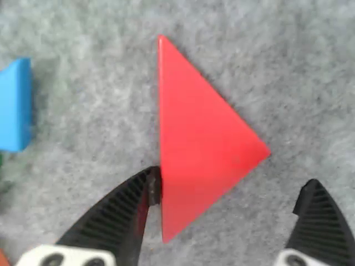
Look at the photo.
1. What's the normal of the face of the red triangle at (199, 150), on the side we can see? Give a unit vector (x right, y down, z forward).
[0.15, 0.38, -0.91]
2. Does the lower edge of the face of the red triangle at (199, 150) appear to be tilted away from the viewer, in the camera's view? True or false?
true
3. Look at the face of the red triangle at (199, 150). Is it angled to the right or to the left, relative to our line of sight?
right
